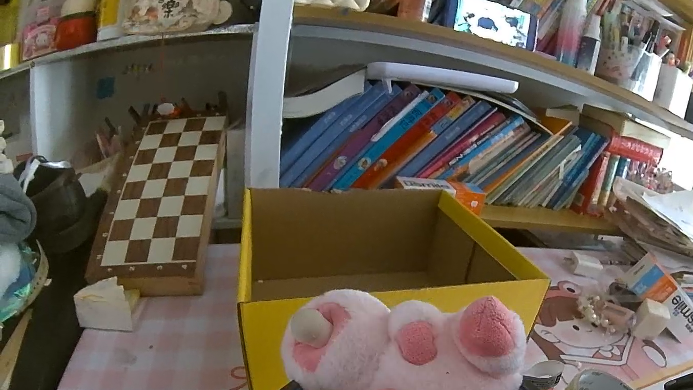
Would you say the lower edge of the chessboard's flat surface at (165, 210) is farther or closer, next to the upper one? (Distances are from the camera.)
closer
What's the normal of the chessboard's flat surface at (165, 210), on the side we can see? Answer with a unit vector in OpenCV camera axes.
[0.13, -0.66, -0.74]
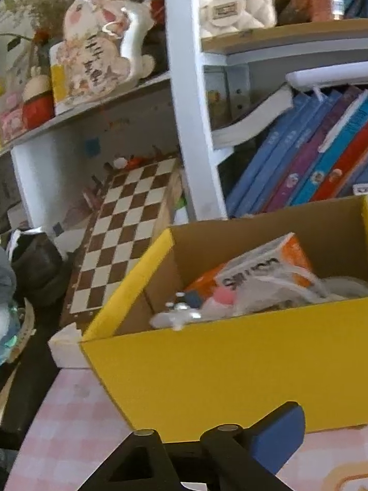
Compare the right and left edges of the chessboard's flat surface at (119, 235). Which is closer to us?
right
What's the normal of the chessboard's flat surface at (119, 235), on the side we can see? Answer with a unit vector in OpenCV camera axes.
[-0.42, -0.58, -0.69]
